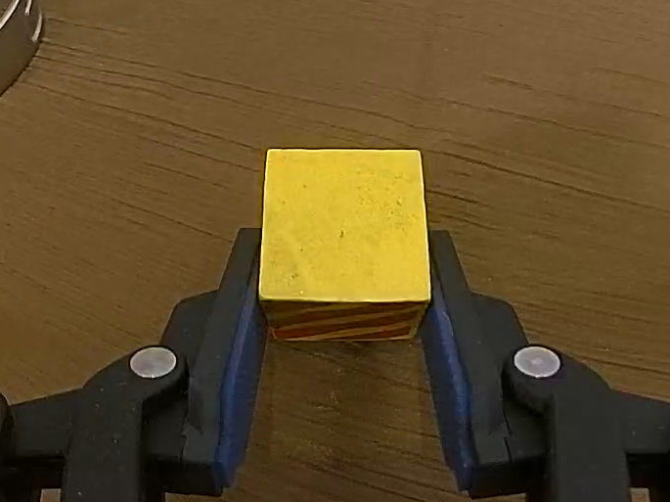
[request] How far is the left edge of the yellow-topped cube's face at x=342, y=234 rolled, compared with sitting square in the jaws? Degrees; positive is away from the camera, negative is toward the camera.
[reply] 3
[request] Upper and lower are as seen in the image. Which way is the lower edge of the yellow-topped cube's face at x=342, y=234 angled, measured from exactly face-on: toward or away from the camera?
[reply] toward
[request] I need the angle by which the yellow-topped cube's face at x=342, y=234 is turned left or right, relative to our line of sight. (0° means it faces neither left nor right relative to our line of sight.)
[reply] left by 3°
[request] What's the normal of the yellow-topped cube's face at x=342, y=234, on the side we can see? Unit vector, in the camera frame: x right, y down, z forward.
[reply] (-0.07, -0.33, -0.94)
